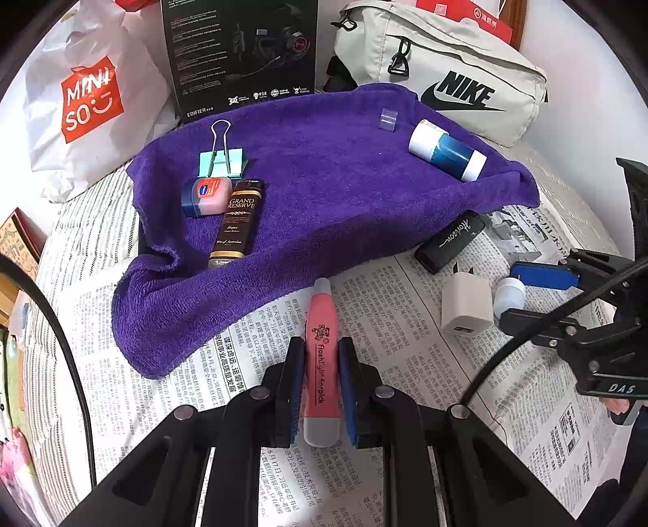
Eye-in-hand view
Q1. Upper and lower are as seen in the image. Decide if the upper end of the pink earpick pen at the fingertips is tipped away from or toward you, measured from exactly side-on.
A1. away

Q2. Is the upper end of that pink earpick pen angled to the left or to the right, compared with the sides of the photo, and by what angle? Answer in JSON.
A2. {"direction": "left", "degrees": 1}

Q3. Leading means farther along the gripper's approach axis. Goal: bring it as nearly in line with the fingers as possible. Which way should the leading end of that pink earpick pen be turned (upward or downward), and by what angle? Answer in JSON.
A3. {"turn": "down", "degrees": 46}

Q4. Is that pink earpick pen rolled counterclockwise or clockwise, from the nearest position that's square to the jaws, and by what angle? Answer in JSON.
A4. {"direction": "CCW", "degrees": 1}

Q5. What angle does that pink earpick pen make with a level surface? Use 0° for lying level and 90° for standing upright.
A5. 4 degrees

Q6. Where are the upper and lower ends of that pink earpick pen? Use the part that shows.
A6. <321, 278> and <323, 447>

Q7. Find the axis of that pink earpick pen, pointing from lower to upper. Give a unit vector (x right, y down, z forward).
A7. (-0.02, -0.84, 0.54)

